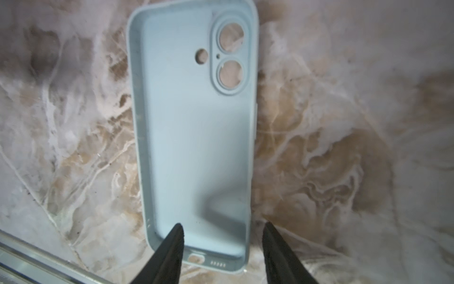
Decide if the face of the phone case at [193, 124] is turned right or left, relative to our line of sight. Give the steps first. Normal (right, down, forward): x=-0.20, y=0.20, z=-0.96
Result: left
